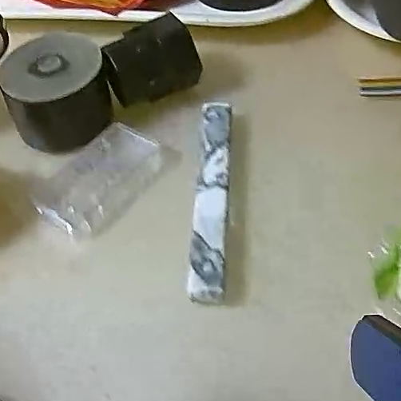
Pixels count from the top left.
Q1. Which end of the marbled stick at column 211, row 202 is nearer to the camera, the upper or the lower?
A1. the lower end

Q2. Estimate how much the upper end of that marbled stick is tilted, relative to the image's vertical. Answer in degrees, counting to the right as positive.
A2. 4

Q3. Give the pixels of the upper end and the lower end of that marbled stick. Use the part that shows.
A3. column 218, row 101 and column 203, row 304

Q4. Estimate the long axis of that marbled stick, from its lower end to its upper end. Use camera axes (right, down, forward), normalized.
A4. [0.07, -0.77, 0.63]

